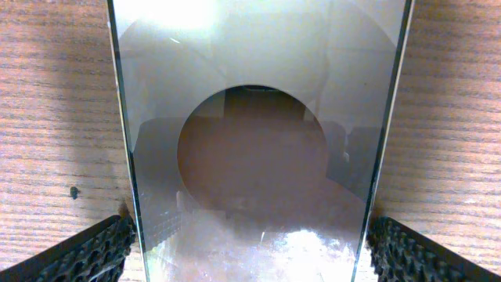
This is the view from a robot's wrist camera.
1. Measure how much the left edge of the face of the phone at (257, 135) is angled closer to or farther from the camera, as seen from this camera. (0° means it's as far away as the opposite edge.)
Closer by 1°
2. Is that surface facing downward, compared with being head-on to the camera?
Yes
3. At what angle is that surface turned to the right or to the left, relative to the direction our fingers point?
0°
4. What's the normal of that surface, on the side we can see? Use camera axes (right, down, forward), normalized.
x=0.00, y=0.33, z=-0.94
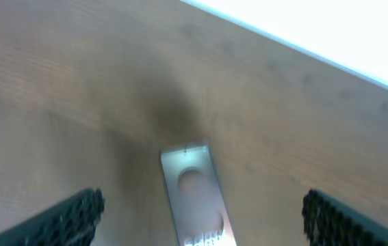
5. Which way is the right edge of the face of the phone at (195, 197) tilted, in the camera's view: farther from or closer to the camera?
Farther
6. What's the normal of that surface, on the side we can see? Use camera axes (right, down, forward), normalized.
x=0.25, y=-0.40, z=-0.88
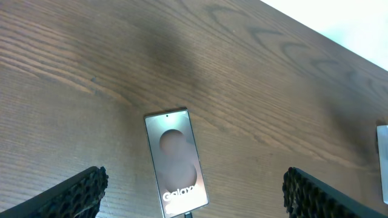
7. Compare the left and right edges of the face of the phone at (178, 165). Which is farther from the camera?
Right
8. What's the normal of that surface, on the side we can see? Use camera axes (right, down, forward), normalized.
x=0.32, y=-0.19, z=-0.93
